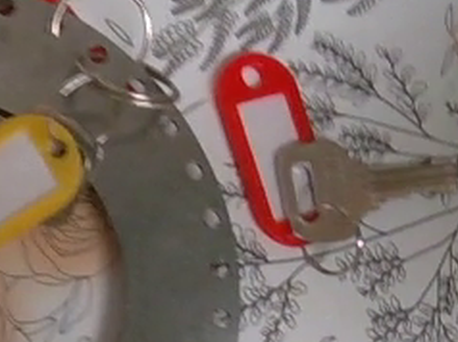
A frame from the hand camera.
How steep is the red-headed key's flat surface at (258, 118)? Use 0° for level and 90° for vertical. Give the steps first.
Normal (right, down, forward): (0.40, -0.28, -0.87)
Up: (0.38, -0.27, -0.88)
Result: 1°
